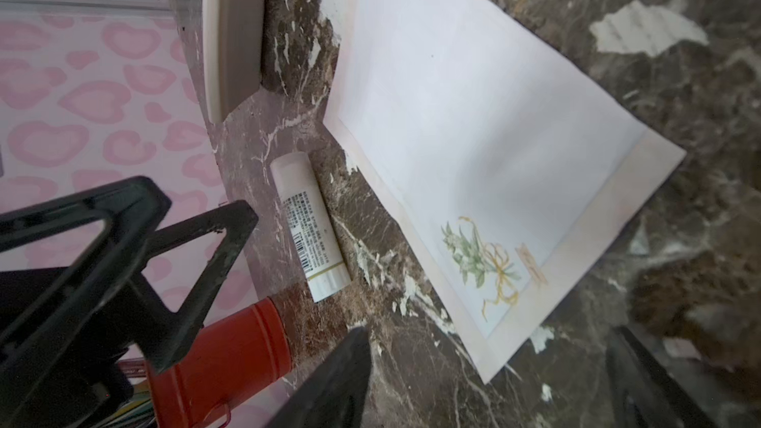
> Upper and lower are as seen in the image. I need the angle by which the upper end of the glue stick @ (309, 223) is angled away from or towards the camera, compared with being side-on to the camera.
Away by 7°.
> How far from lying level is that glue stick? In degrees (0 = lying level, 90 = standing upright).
0°.
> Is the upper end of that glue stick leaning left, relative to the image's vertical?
Yep.
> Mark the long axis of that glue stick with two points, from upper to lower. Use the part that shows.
(286, 154) and (332, 295)
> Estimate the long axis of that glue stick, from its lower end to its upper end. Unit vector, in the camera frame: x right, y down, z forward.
x=-0.37, y=-0.92, z=0.08
